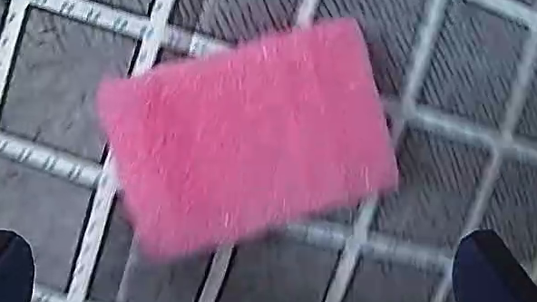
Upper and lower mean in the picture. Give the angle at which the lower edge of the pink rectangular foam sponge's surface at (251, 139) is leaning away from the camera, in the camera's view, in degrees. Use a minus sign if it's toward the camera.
13
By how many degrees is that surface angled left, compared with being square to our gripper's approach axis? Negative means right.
-7
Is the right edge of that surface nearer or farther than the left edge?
farther
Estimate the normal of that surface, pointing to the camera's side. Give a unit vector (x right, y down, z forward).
[0.17, 0.24, -0.96]
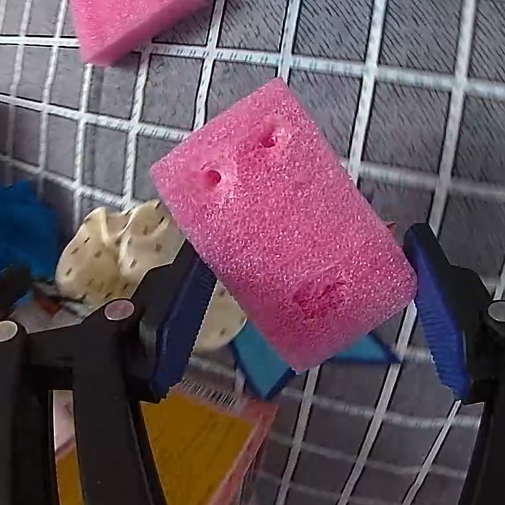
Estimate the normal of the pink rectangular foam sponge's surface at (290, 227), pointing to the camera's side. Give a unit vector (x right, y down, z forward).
[-0.13, 0.19, -0.97]
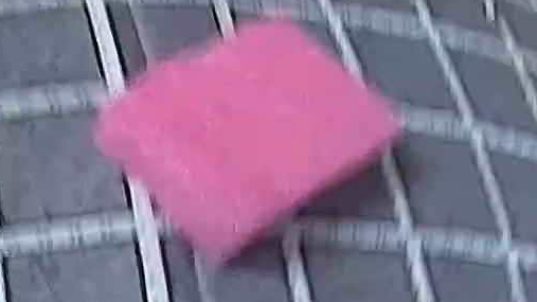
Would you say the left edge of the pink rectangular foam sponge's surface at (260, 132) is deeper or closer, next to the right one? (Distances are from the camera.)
closer
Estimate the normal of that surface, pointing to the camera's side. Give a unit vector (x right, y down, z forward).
[0.30, -0.49, -0.82]
